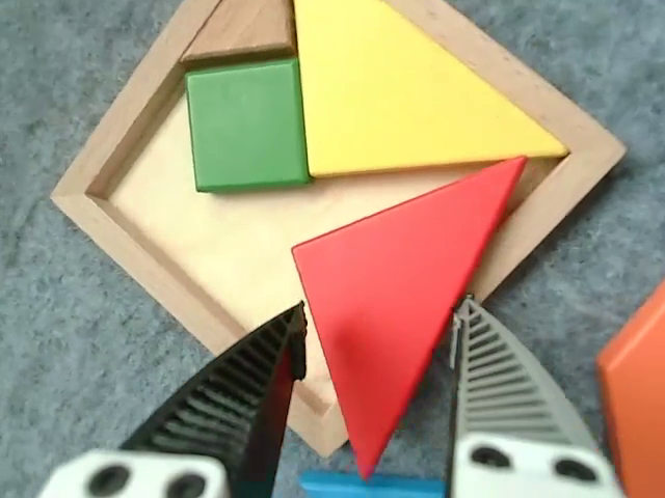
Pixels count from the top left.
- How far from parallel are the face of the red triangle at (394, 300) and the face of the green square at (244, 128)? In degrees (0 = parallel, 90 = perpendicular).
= 3°.
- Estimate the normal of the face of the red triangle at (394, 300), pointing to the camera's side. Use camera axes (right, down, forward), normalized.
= (-0.26, 0.04, -0.97)
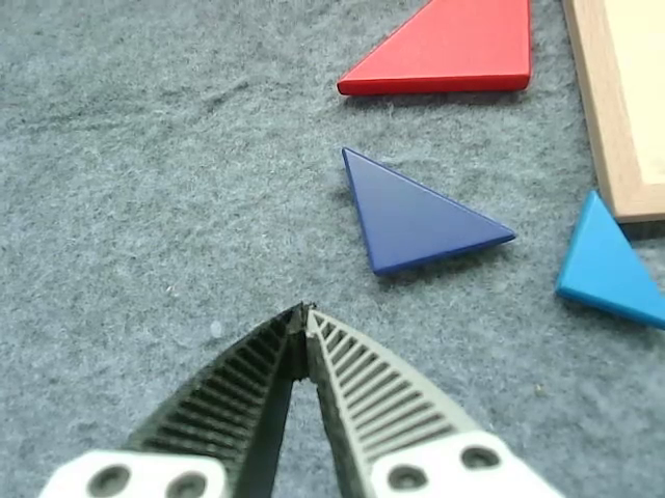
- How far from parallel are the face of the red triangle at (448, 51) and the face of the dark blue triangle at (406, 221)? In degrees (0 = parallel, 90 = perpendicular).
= 2°.
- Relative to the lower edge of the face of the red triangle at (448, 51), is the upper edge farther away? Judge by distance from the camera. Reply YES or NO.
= YES
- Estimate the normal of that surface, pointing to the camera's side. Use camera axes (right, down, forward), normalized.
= (-0.20, -0.26, -0.94)
